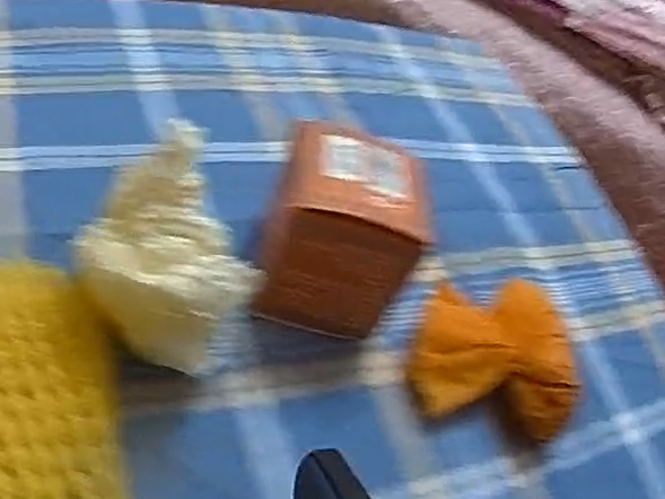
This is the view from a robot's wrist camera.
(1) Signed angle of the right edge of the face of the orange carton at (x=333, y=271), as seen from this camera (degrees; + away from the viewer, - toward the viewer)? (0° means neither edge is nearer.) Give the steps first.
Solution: Normal (right, down, forward): x=-0.01, y=0.69, z=-0.72
Result: -1
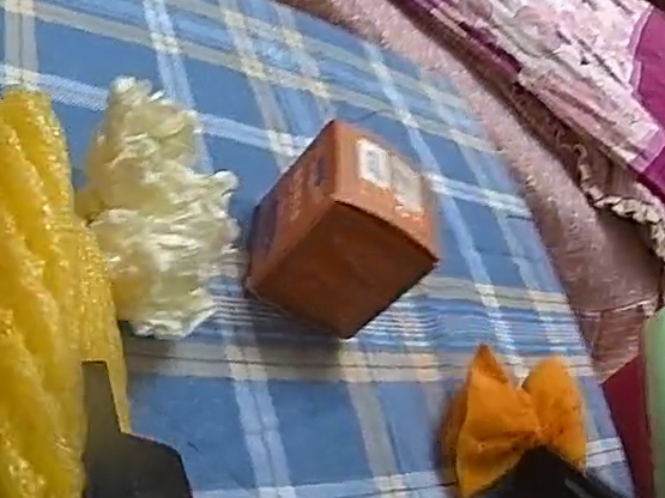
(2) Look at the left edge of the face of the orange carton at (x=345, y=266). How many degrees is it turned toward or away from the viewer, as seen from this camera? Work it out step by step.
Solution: Normal (right, down, forward): x=-0.01, y=0.67, z=-0.74
Result: 0°
